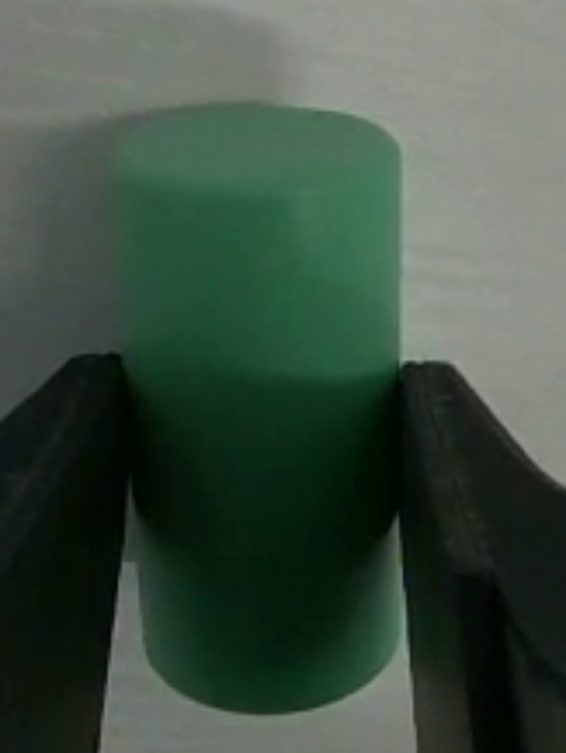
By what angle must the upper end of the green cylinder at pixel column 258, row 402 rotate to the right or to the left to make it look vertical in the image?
turn it 3° right
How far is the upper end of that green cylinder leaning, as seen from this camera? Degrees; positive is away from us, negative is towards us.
-29
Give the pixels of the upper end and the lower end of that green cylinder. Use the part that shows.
column 245, row 106 and column 272, row 711
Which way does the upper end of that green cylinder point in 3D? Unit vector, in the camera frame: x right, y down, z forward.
(-0.03, -0.89, -0.45)
